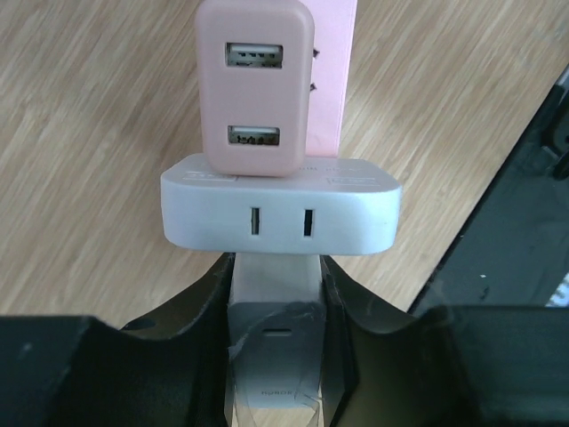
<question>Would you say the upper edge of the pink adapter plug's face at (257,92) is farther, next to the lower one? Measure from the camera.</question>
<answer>no</answer>
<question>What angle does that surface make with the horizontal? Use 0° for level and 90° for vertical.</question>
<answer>22°</answer>
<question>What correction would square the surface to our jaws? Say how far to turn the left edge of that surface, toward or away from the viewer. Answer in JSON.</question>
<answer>{"turn": "toward", "degrees": 2}</answer>
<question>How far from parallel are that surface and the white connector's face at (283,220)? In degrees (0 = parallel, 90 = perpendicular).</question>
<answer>10°</answer>
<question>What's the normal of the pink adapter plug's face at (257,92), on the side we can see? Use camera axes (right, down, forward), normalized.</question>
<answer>[-0.02, 0.46, -0.89]</answer>
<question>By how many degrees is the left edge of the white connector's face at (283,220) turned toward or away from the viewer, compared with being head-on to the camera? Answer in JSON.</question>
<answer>{"direction": "none", "degrees": 0}</answer>
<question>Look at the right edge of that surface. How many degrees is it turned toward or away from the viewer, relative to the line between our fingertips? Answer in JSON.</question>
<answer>{"direction": "none", "degrees": 0}</answer>
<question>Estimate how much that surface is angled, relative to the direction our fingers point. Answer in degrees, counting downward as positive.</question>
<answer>-32</answer>
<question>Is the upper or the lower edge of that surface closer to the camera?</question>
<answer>upper</answer>
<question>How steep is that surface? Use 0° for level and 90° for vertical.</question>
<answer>14°</answer>
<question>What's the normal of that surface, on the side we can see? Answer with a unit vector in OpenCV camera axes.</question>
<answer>[0.01, 0.30, -0.95]</answer>
